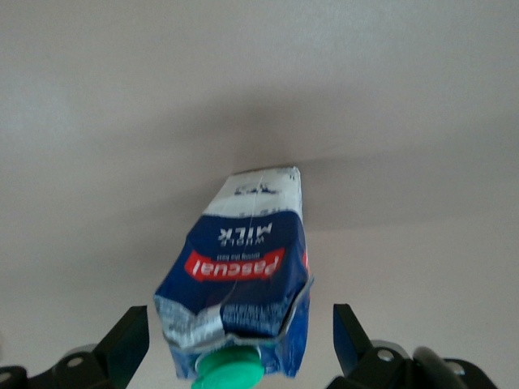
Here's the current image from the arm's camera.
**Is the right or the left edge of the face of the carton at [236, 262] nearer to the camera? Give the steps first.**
Normal (right, down, forward): x=-0.13, y=-0.91, z=-0.39
Result: The right edge.

